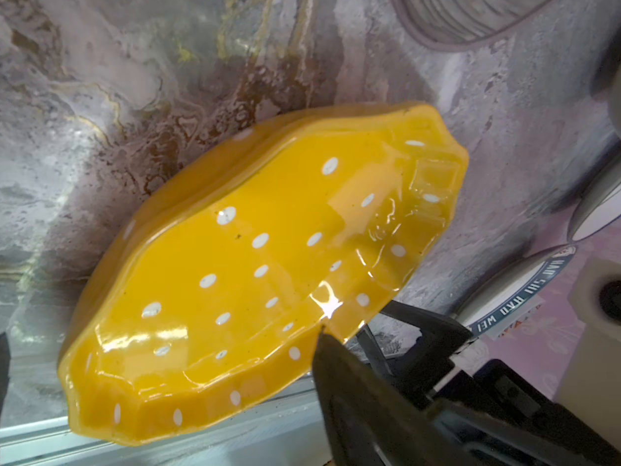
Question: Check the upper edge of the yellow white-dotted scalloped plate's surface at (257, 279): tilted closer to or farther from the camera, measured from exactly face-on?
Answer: closer

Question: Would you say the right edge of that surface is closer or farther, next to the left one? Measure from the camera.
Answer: farther

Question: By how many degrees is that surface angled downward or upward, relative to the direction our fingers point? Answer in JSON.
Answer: {"direction": "down", "degrees": 10}

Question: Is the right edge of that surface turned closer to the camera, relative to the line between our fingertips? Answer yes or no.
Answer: no

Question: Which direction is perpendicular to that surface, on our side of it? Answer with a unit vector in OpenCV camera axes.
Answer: [0.60, 0.67, -0.44]

